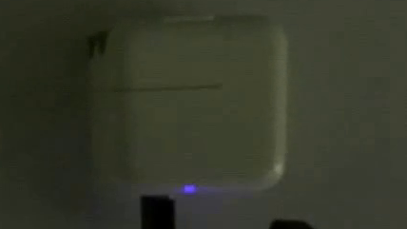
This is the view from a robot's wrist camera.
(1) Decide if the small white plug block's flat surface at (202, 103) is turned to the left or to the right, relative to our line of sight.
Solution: Right.
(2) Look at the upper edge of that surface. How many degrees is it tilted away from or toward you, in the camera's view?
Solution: 0°.
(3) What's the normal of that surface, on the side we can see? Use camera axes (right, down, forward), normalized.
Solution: x=0.31, y=0.01, z=-0.95
